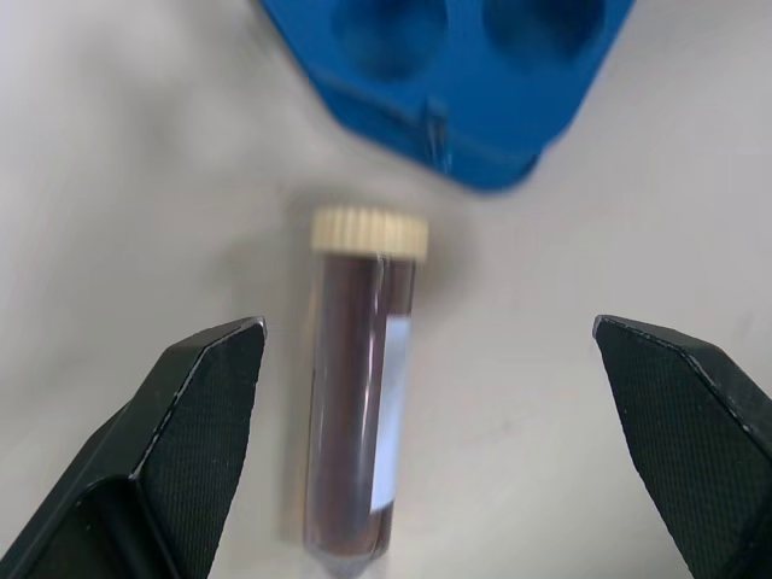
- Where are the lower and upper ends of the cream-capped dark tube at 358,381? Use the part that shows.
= 343,578 and 371,208
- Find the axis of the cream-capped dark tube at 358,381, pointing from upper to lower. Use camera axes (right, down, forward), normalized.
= [-0.08, 0.99, 0.08]
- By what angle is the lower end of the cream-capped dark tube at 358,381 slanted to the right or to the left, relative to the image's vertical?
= left by 4 deg
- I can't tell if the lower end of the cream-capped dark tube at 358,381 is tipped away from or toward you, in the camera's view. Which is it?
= away
